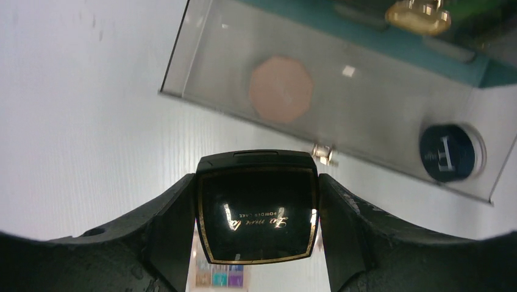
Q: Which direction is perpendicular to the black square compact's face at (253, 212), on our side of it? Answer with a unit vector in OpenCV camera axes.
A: [0.04, 0.12, -0.99]
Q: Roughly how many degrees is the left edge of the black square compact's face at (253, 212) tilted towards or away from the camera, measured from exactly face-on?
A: 2° towards the camera
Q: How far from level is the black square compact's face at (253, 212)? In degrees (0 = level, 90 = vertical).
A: 2°
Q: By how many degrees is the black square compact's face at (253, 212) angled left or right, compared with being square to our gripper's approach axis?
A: 4° right
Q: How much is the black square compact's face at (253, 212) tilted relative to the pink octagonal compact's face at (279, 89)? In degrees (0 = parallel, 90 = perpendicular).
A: 4°
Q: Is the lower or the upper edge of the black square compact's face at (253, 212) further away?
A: the lower edge
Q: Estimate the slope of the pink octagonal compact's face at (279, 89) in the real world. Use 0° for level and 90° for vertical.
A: 3°
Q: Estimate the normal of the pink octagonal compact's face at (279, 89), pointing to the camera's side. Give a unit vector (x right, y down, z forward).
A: [-0.01, 0.10, -1.00]
